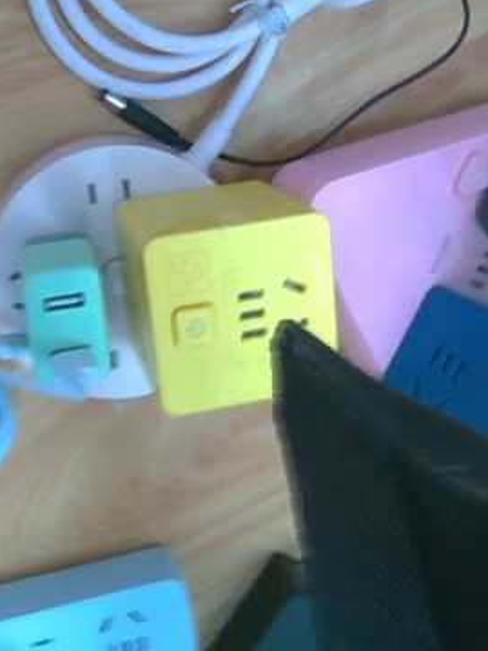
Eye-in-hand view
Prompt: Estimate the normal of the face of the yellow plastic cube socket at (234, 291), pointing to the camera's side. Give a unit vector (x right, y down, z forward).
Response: [0.31, 0.36, -0.88]

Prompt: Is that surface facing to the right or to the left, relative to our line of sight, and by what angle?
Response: right by 19°

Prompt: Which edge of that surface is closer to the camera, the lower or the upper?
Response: upper

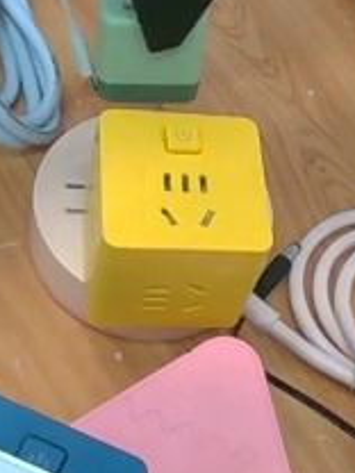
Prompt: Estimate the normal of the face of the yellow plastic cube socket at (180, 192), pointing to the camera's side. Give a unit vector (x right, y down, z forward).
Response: [0.16, -0.52, -0.84]

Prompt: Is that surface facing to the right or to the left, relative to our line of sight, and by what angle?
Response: right by 12°

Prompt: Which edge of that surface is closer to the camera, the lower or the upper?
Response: lower

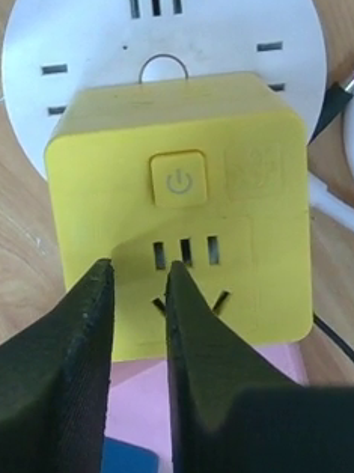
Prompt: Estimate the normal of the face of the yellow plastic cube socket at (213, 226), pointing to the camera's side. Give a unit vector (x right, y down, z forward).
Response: [0.03, 0.35, -0.94]

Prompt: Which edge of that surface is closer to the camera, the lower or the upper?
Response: upper

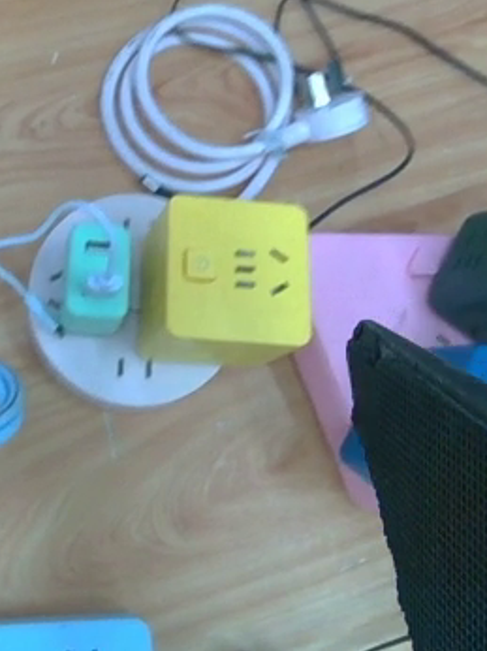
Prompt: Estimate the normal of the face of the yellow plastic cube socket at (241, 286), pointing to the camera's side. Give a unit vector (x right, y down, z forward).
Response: [0.31, -0.18, -0.93]

